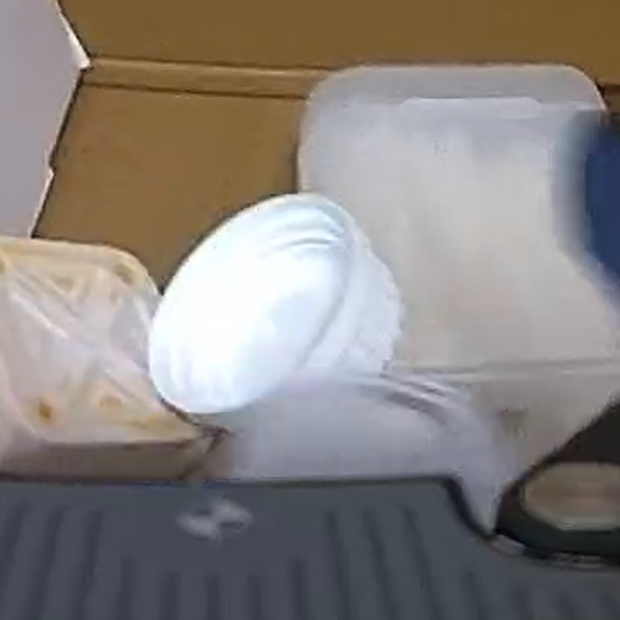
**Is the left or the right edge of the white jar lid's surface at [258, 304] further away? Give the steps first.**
Normal (right, down, forward): [-0.49, -0.46, -0.74]
Result: the left edge

